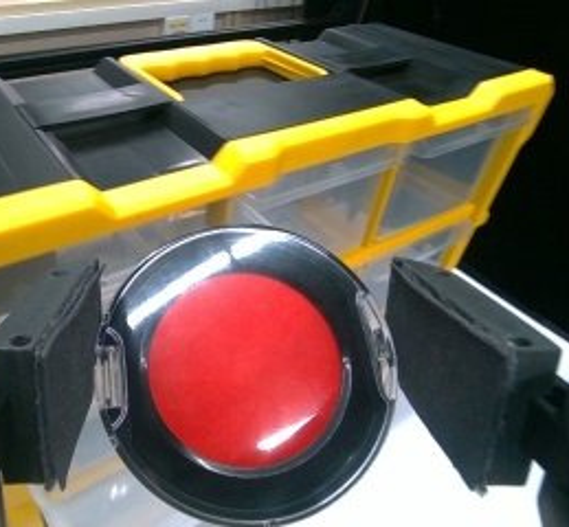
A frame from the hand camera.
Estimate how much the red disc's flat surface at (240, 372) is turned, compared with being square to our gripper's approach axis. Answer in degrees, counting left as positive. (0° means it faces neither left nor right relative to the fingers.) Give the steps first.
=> Normal (right, down, forward): [0.23, -0.31, -0.92]
Fingers: [-0.18, -0.30, 0.94]
Result: -4
